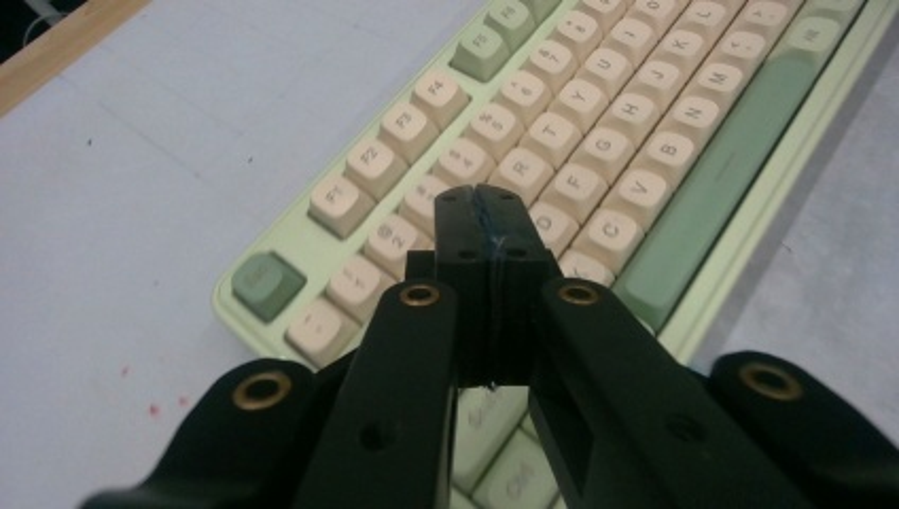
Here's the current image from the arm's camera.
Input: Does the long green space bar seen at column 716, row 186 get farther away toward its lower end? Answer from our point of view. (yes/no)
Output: No.
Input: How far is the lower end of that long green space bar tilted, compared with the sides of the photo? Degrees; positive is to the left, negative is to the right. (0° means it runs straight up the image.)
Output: 33
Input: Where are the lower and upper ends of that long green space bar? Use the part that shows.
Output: column 632, row 315 and column 824, row 20
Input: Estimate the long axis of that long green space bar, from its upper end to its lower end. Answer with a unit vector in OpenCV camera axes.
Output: (-0.61, 0.75, -0.26)
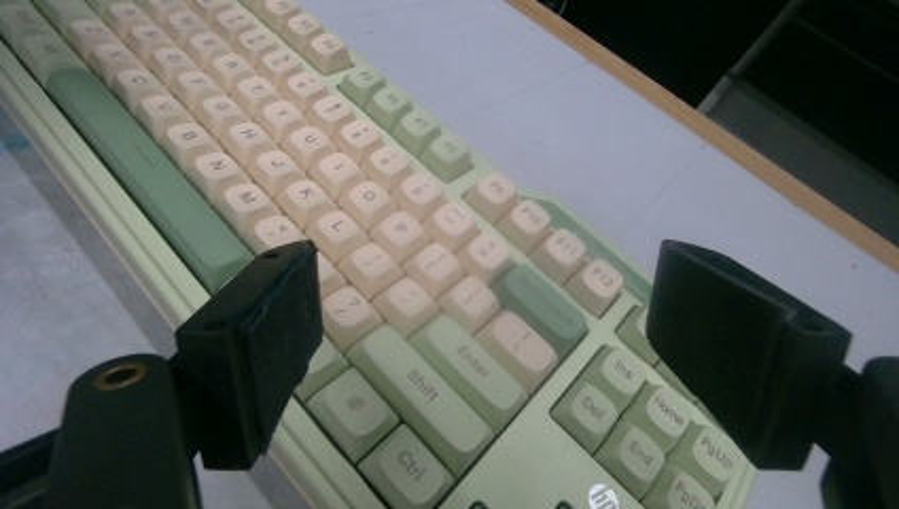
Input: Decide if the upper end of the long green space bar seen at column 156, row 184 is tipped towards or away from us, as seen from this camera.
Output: Away.
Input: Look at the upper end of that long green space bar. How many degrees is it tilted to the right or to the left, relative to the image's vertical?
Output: 39 degrees left.
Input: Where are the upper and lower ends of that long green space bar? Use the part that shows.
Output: column 61, row 68 and column 232, row 278
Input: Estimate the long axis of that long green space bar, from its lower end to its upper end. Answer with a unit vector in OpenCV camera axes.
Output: (-0.69, -0.67, 0.27)
